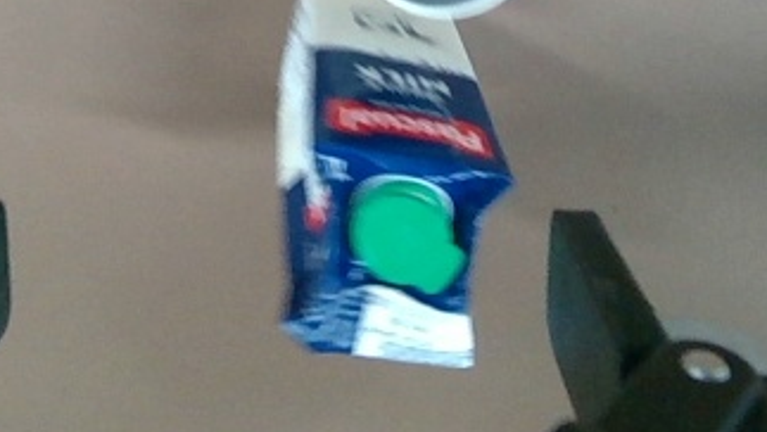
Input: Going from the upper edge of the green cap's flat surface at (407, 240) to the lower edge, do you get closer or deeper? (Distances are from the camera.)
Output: deeper
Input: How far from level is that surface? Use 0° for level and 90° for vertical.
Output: 13 deg
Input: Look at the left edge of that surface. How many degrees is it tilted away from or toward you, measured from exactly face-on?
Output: 13 deg toward me
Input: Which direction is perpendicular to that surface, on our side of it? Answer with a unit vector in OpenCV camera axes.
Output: x=0.18, y=0.35, z=-0.92
